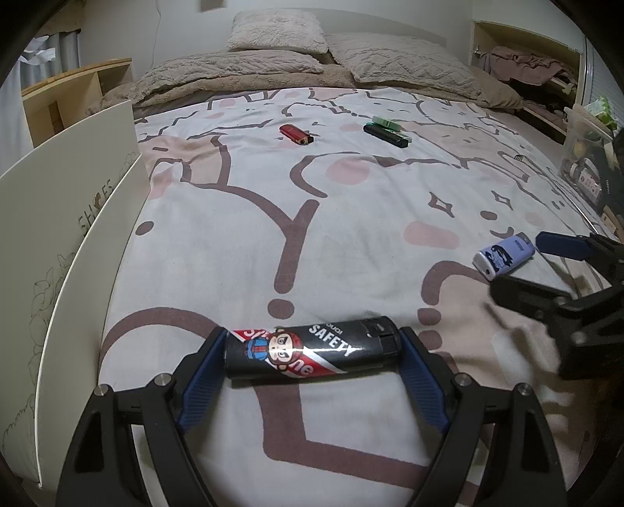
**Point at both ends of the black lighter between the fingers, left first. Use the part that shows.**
(224, 355) and (400, 341)

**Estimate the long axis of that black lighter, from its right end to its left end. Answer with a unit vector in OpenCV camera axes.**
(-1.00, 0.07, -0.06)

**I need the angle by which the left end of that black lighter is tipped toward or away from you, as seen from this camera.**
toward by 2 degrees

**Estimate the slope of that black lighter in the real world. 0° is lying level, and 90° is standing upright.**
1 degree

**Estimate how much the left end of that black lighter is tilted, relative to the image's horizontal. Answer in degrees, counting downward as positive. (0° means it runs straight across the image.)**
5

